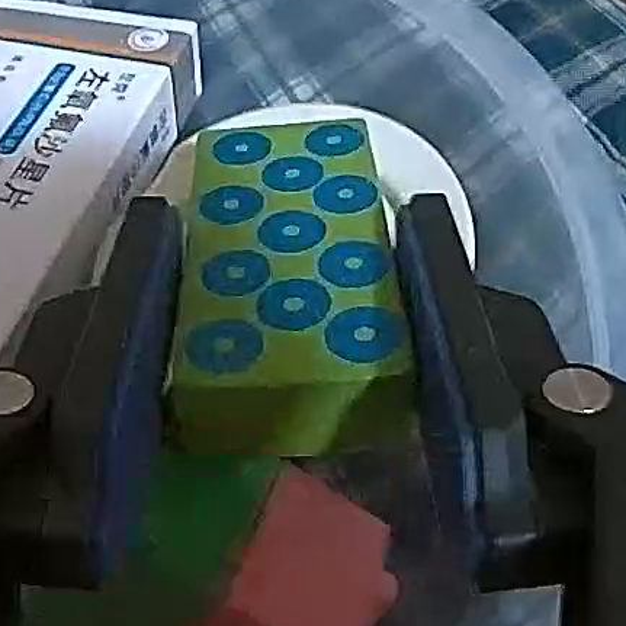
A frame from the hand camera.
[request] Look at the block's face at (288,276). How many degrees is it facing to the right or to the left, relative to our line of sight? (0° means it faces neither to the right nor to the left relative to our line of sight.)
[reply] to the left by 5°
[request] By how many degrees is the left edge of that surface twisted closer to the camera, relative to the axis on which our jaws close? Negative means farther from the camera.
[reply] -4
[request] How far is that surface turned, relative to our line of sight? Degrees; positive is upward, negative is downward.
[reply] 40
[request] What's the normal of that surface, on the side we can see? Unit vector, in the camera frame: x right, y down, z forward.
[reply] [-0.05, -0.61, -0.79]
